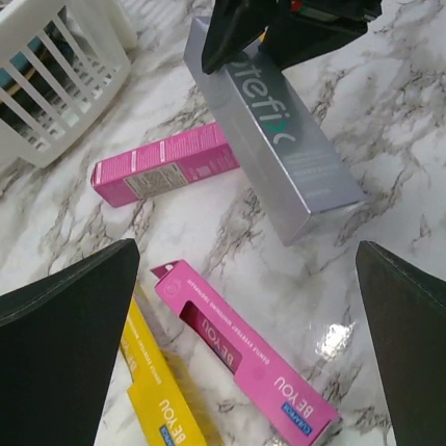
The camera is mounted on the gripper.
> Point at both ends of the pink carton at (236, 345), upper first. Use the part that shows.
(160, 263) and (321, 436)
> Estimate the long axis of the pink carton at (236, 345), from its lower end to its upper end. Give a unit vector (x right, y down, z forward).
x=-0.62, y=-0.52, z=0.58
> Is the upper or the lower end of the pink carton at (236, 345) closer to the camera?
Lower
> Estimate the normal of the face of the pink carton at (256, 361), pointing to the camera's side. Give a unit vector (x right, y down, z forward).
x=-0.35, y=-0.45, z=-0.82
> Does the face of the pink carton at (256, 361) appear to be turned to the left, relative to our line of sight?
Yes
